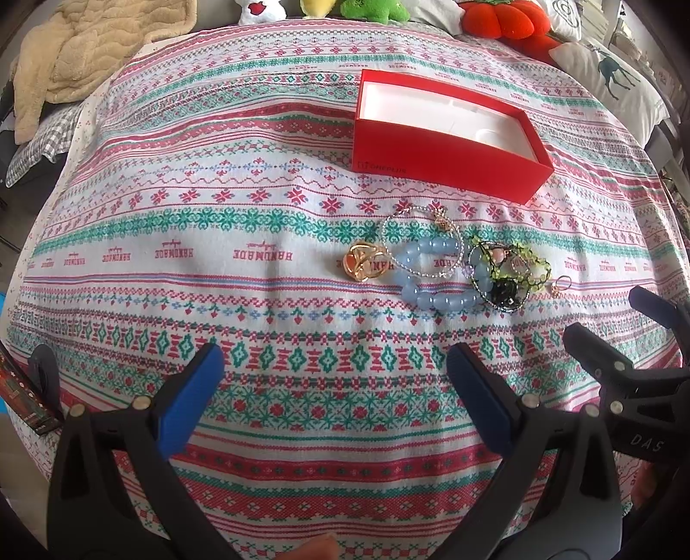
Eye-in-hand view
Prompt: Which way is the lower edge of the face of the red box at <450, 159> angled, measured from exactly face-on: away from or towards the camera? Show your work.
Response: Normal (right, down, forward): x=-0.12, y=0.93, z=-0.34
Result: away

